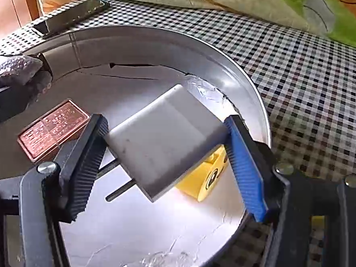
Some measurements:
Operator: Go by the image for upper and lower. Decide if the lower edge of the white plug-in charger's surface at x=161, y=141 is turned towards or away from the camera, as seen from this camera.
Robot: Towards.
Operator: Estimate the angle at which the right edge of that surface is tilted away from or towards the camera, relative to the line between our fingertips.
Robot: 2° towards.
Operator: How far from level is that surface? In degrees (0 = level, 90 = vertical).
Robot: 12°.
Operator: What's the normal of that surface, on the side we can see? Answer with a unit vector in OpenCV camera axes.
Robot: x=0.02, y=-0.42, z=-0.91
